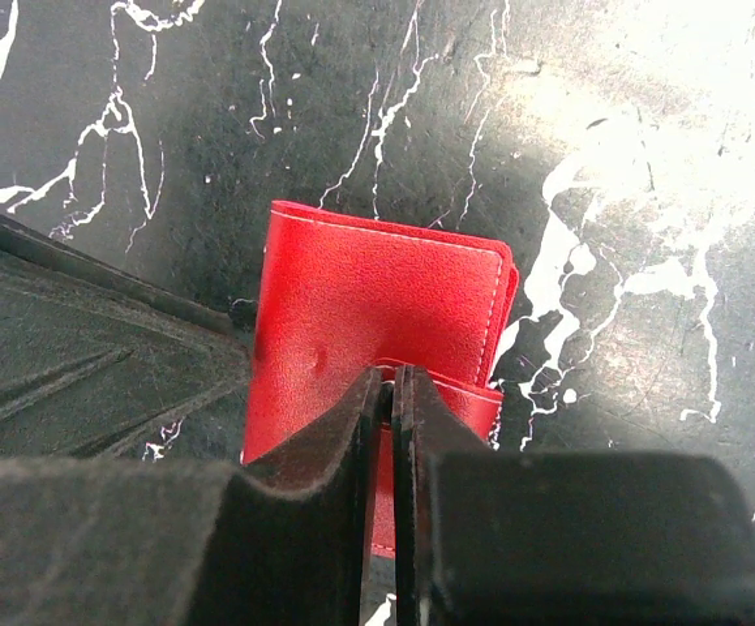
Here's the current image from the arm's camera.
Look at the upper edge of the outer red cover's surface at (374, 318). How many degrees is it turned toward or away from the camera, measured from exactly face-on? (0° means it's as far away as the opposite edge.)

15° toward.

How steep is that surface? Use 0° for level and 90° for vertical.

1°.

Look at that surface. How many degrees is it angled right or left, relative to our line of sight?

15° left.

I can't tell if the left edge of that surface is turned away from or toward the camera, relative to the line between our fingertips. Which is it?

Away.

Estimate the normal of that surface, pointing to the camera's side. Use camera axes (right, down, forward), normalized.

x=-0.25, y=0.24, z=-0.94

